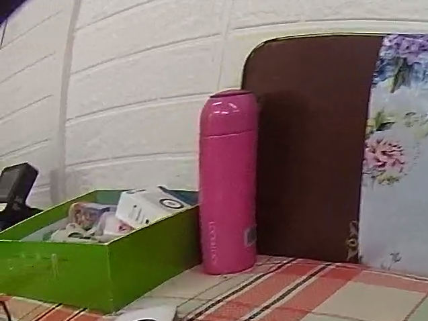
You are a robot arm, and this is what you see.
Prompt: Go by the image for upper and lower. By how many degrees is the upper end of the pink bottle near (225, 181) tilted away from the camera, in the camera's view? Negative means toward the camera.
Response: -11

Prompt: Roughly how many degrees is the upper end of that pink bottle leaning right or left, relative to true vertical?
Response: 0°

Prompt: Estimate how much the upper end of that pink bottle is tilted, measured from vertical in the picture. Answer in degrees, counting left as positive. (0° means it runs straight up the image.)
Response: 0

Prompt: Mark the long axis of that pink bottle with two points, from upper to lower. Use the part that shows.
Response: (230, 89) and (228, 274)

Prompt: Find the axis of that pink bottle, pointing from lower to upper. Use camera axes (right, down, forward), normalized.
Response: x=-0.07, y=-0.99, z=-0.13

